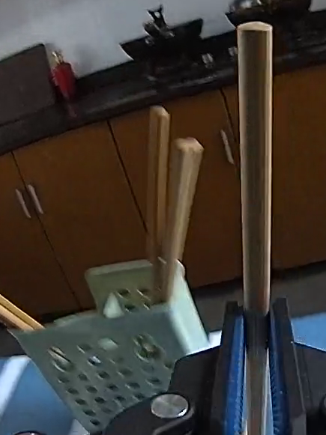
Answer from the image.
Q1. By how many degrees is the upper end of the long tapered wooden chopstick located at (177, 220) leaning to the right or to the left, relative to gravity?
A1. Right by 21°.

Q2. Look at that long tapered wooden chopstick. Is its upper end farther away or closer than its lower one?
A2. Closer.

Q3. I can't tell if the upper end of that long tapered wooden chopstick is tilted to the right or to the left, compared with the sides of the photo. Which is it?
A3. Right.

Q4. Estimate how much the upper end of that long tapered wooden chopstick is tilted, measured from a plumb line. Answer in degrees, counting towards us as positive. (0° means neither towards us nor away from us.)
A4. 23

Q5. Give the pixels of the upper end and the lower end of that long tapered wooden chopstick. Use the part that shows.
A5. (191, 138) and (165, 303)

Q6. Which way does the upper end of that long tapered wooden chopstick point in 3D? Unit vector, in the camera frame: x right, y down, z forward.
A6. (0.10, -0.75, -0.66)

